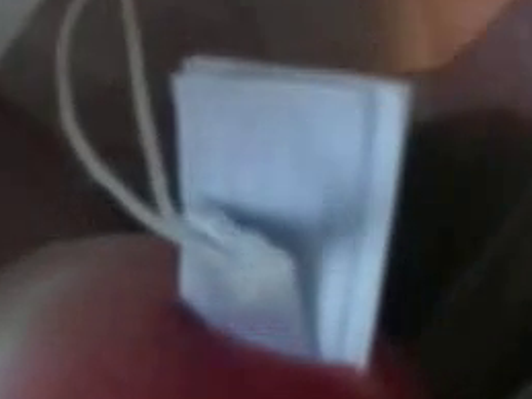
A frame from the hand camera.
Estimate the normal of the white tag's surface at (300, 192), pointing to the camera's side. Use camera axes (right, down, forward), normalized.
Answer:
[-0.34, 0.24, -0.91]
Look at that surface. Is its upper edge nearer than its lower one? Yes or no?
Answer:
yes
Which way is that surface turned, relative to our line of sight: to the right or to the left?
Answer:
to the left
